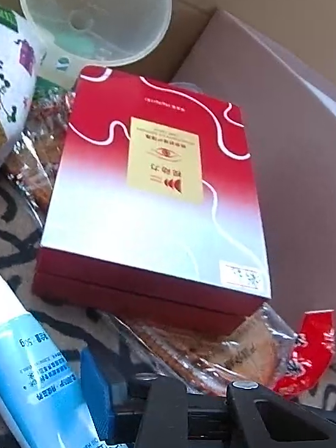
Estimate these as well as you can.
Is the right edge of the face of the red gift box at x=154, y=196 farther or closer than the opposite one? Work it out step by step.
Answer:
Normal (right, down, forward): (0.34, -0.59, -0.73)
Result: Farther.
